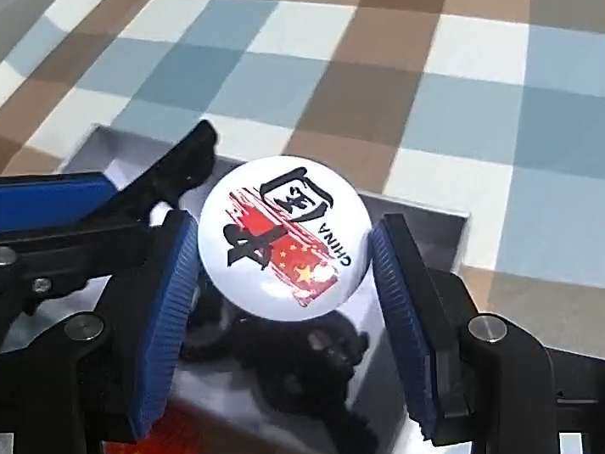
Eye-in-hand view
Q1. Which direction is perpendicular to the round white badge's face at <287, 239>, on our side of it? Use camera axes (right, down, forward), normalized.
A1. x=0.13, y=-0.33, z=-0.94

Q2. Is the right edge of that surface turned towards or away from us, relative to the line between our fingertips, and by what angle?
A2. Away by 6°.

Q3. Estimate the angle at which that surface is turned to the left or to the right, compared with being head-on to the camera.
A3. Right by 6°.

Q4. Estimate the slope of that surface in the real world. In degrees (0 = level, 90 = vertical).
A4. 22°.

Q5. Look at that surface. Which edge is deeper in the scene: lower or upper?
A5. Upper.

